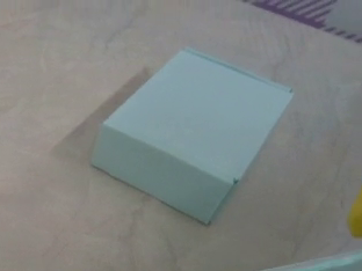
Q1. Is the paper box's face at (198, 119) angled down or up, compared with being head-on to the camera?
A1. up

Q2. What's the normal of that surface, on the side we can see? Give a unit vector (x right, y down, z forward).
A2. x=0.33, y=-0.78, z=-0.53

